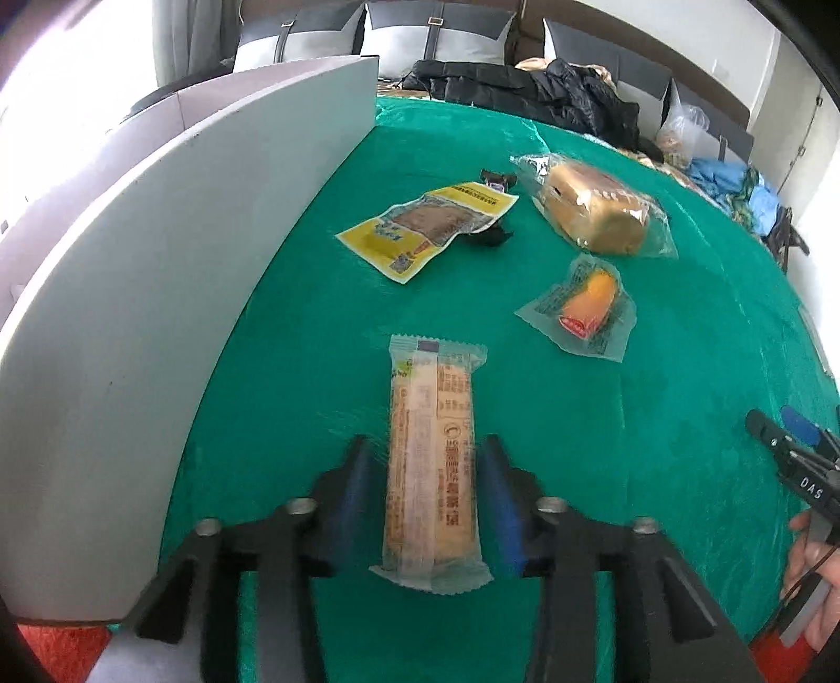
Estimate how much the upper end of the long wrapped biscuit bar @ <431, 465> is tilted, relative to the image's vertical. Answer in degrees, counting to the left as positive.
1
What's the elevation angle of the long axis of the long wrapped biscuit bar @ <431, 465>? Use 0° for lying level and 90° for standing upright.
1 deg
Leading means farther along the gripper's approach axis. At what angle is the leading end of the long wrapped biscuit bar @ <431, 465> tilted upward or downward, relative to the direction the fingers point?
44 deg up
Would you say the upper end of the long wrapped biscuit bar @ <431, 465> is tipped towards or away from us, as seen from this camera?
away
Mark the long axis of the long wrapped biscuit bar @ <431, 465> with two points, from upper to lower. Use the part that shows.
<429, 335> and <432, 594>
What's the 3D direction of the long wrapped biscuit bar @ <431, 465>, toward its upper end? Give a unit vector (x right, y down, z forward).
x=0.00, y=-0.83, z=0.56
